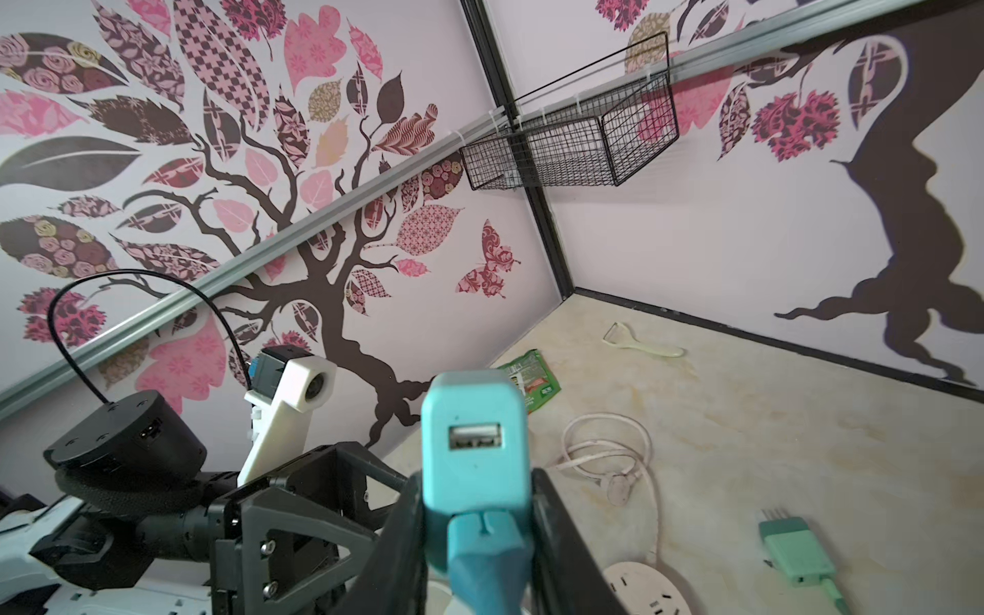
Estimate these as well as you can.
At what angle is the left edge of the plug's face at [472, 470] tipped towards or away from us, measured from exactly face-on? towards us by 2°
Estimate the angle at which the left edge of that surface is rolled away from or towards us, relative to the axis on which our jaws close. towards us by 2°
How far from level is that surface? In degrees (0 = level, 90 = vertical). 60°
